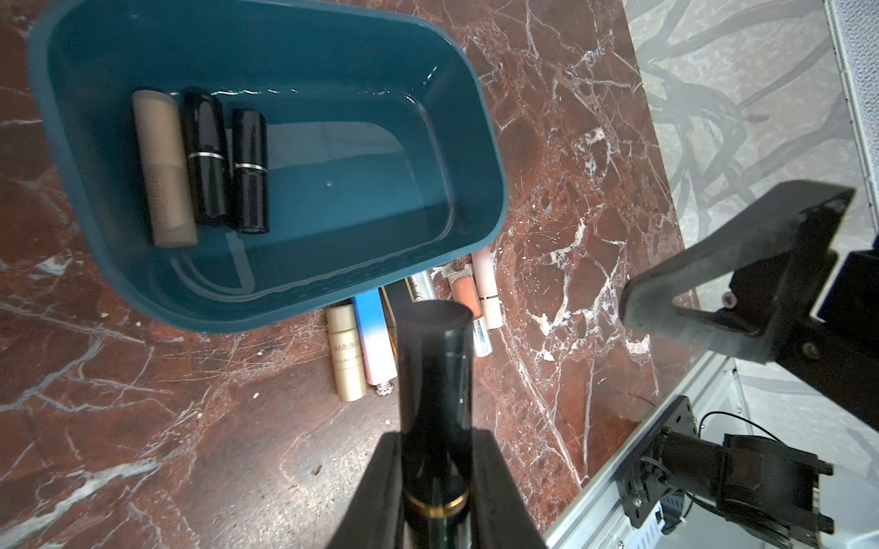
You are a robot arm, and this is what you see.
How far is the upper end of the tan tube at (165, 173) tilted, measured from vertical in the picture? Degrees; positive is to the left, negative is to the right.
8
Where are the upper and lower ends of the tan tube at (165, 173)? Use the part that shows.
(154, 90) and (175, 247)
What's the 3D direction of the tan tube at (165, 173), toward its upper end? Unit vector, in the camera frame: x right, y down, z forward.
(-0.15, -0.99, 0.00)
